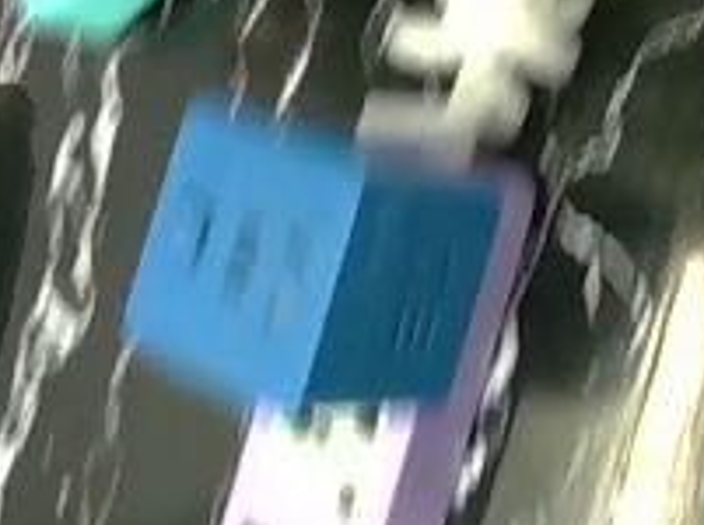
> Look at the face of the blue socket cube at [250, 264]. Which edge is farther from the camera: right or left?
Left
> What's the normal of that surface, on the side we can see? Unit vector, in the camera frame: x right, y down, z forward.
[-0.60, -0.06, -0.79]
